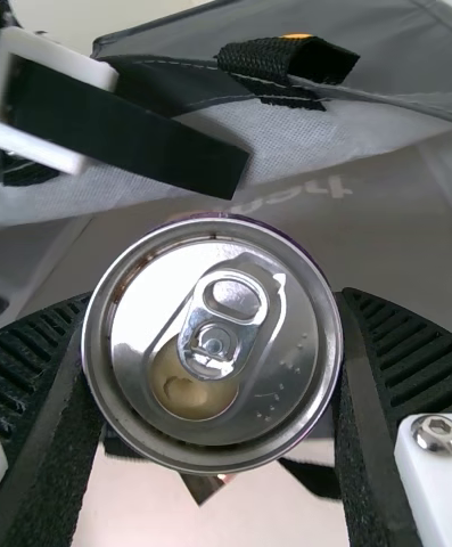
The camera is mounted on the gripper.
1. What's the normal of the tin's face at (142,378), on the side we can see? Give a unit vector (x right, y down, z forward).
[-0.05, -0.03, -1.00]
